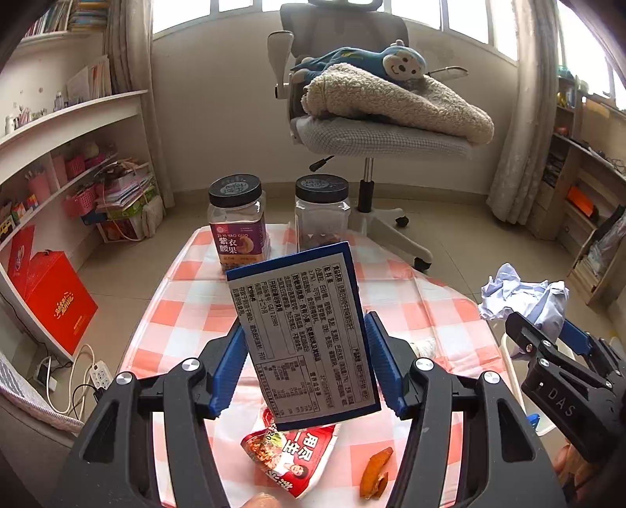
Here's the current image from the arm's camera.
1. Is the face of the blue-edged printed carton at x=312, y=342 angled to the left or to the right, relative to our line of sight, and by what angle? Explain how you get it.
Normal (right, down, forward): x=-0.02, y=-0.07, z=-1.00
Result: To the left by 2°.
